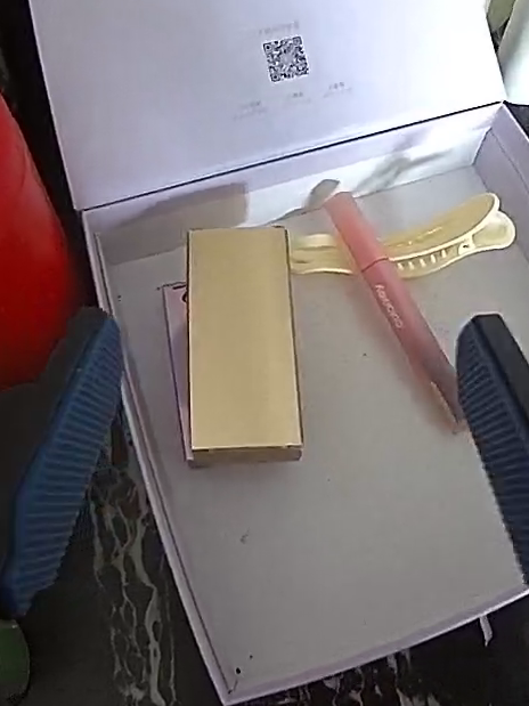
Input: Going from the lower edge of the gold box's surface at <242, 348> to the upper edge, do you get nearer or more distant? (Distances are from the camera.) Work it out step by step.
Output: Normal (right, down, forward): [0.07, -0.33, -0.94]
Result: more distant
